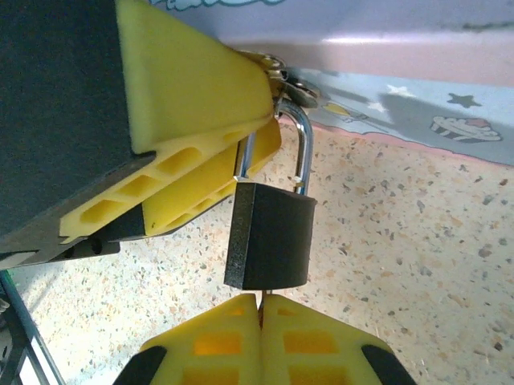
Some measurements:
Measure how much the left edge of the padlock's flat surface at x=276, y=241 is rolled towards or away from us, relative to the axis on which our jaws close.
40 deg towards us

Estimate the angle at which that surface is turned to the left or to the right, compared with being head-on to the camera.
43 deg to the right

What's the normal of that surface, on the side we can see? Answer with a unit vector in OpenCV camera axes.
[0.63, -0.01, -0.77]

